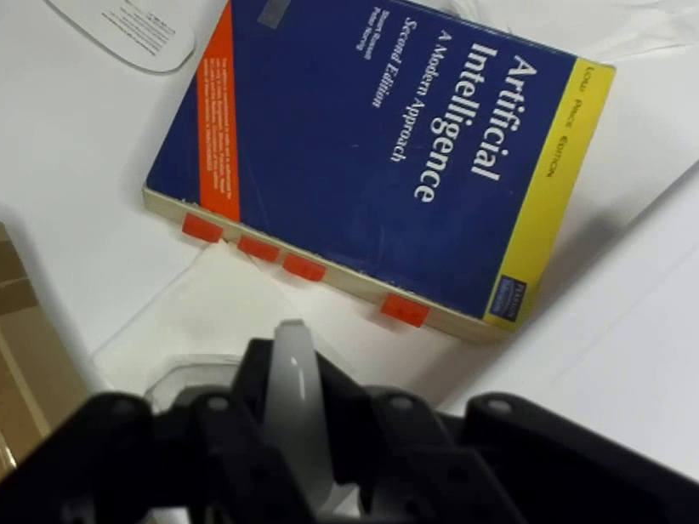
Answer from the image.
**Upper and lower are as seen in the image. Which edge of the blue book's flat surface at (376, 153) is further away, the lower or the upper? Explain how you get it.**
Normal (right, down, forward): [0.22, -0.22, -0.95]
Result: Upper.

